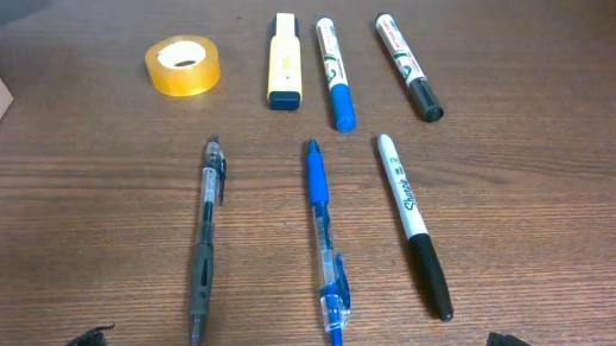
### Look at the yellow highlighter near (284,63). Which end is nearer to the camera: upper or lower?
lower

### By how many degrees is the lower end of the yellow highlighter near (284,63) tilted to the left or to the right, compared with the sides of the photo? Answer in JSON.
{"direction": "none", "degrees": 0}

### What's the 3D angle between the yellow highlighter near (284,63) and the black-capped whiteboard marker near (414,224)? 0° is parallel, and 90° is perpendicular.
7°

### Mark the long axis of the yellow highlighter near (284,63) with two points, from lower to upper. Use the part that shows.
(284,109) and (284,13)

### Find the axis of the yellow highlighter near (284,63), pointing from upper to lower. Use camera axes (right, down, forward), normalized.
x=0.04, y=0.77, z=-0.63

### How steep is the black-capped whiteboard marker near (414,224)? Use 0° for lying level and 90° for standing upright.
2°

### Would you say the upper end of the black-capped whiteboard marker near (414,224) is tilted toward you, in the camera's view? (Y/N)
N

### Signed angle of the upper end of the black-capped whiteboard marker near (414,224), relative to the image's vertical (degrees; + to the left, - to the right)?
20

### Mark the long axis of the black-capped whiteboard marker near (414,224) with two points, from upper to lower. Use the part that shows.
(381,134) and (447,320)

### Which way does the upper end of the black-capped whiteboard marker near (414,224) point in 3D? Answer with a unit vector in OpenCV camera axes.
x=-0.16, y=-0.78, z=0.61

